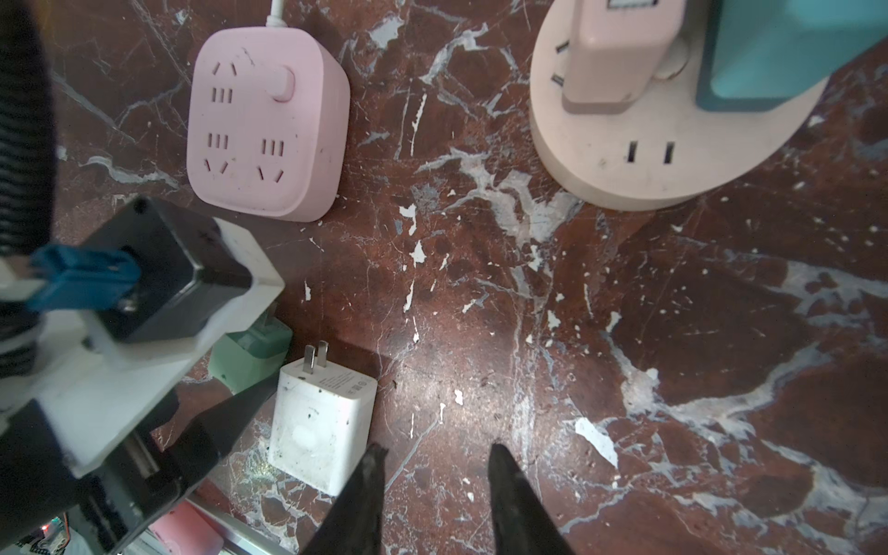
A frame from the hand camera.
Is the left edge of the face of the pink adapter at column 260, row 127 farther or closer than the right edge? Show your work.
Normal (right, down, forward): [-0.27, 0.05, -0.96]
Result: farther
